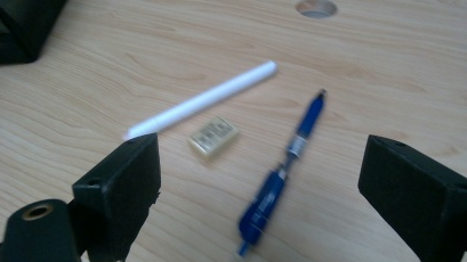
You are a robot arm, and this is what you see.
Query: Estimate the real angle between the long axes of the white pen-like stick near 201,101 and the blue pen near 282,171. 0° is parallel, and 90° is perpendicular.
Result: 26 degrees
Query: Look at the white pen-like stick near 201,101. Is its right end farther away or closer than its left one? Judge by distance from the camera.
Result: farther away
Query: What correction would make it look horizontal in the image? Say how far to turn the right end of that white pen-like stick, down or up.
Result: turn it down by 26 degrees
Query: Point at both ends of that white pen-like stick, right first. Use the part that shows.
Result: 276,65 and 124,139
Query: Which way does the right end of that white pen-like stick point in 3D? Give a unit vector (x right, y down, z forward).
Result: (0.84, -0.46, 0.30)
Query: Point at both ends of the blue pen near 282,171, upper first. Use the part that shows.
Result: 325,90 and 237,253
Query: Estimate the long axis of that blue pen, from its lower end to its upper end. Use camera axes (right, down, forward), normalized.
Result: (0.52, -0.71, 0.48)
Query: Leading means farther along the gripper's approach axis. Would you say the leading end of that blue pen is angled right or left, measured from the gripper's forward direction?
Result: right
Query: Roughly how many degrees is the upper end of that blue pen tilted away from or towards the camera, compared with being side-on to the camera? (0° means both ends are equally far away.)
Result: away by 31 degrees
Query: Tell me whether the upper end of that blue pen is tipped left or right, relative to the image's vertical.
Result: right
